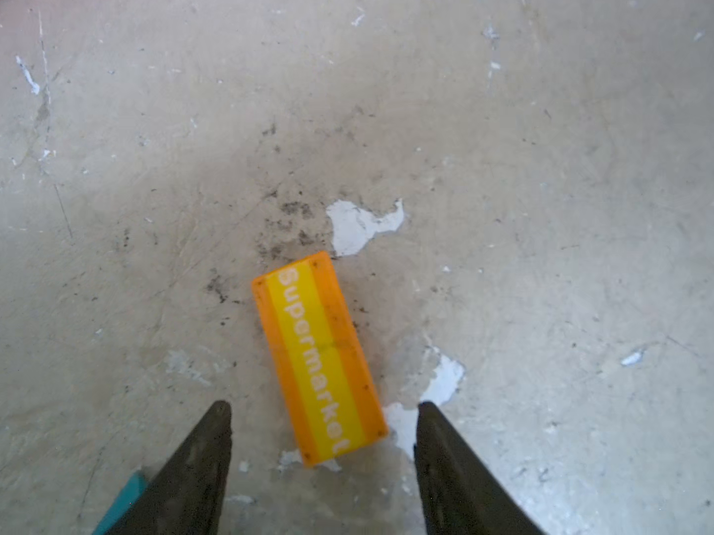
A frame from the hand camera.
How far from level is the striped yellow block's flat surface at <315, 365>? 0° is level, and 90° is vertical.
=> 1 degree
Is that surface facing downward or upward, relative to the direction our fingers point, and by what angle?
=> 39 degrees up
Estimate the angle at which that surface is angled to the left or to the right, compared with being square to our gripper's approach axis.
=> 7 degrees left
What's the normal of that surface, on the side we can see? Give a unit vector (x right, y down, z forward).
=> (0.02, -0.12, -0.99)
